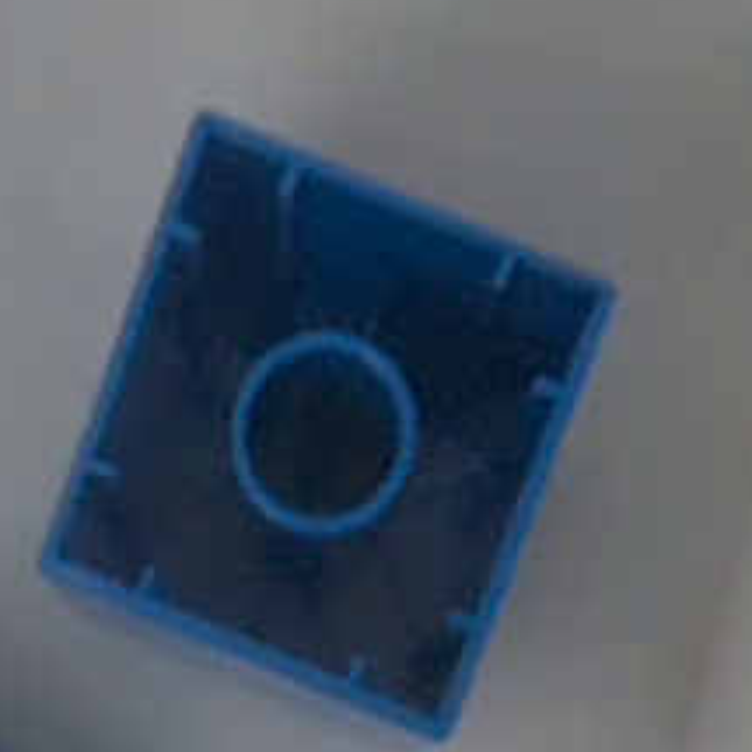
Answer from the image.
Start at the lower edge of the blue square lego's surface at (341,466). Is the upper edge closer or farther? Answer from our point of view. farther
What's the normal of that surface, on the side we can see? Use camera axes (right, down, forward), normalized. x=0.03, y=-0.17, z=-0.98
